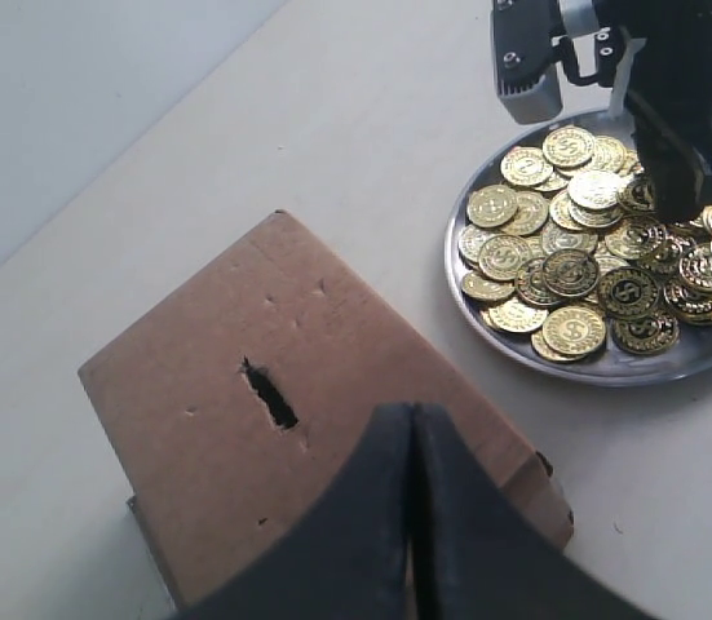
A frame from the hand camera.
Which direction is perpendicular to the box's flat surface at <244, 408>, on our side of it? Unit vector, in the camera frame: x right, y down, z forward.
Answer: (-0.36, -0.49, -0.79)
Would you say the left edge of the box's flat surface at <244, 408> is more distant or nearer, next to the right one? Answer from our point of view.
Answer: More distant.
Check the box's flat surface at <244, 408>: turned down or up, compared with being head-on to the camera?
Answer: Up.
